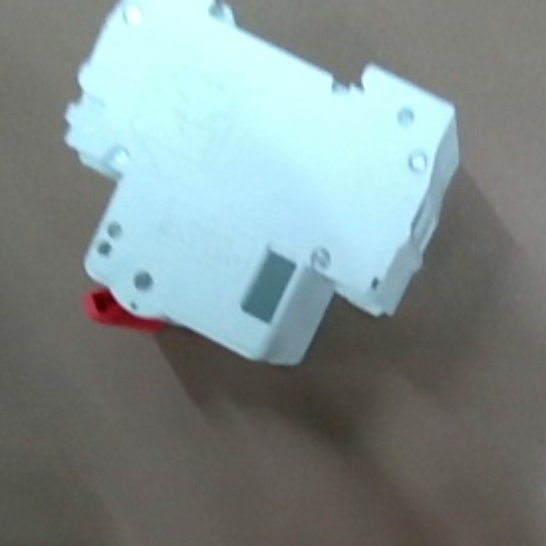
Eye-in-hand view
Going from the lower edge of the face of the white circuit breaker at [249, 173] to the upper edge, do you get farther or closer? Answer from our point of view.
farther
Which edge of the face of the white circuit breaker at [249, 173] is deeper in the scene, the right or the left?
left
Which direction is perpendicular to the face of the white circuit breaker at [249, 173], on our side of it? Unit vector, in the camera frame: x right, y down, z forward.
x=-0.26, y=-0.14, z=-0.96
